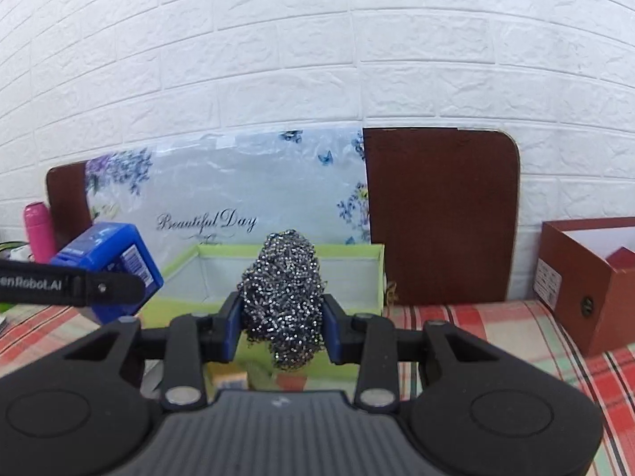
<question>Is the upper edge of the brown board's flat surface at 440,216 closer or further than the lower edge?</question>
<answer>Closer</answer>
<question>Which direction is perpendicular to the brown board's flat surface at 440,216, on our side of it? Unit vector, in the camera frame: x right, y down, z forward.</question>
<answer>(-0.17, 0.29, -0.94)</answer>
